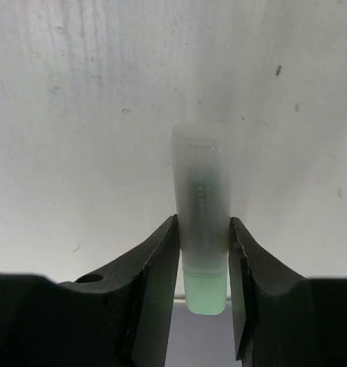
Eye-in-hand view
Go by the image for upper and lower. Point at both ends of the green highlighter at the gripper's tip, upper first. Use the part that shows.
[199, 124] and [207, 315]
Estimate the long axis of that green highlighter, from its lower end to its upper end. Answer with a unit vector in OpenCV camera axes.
x=-0.07, y=-0.93, z=-0.37
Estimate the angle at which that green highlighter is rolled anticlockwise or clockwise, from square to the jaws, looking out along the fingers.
1° anticlockwise
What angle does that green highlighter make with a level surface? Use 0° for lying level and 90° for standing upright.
18°
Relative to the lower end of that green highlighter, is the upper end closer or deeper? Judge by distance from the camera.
closer
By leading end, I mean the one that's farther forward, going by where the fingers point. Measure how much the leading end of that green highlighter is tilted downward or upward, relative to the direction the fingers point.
62° up
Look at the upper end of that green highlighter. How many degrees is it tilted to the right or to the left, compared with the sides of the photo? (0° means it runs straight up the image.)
2° left
